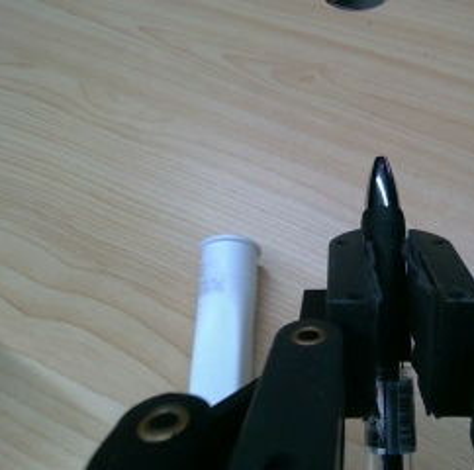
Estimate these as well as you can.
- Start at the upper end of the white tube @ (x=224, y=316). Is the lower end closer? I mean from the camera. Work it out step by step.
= Ends: lower (x=216, y=404); upper (x=232, y=235)
Axis, upper to lower (right, down, forward): [-0.08, 0.90, -0.44]
Result: Yes.
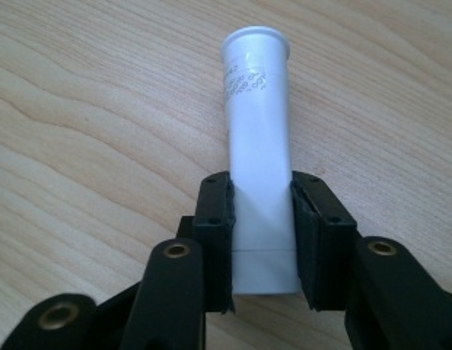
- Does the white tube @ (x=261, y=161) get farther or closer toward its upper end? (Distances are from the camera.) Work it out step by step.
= Ends: upper (x=256, y=26); lower (x=265, y=293)
Axis, lower to upper (right, down, forward): [-0.01, -0.97, 0.23]
Result: Farther.
